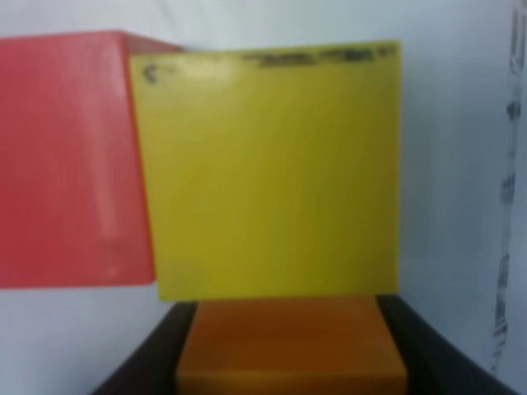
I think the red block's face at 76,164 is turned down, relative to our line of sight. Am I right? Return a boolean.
True
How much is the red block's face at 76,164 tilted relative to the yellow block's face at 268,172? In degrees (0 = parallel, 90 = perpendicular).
9°
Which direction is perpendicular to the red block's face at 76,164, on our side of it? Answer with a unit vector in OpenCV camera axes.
(0.10, 0.21, -0.97)
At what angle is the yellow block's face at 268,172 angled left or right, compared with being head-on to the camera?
2° left
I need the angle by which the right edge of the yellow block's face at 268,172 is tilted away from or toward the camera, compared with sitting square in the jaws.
4° toward the camera
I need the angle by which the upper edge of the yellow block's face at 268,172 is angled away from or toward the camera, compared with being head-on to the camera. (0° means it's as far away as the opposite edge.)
12° toward the camera
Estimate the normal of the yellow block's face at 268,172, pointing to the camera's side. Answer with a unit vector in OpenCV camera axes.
(-0.04, 0.26, -0.96)
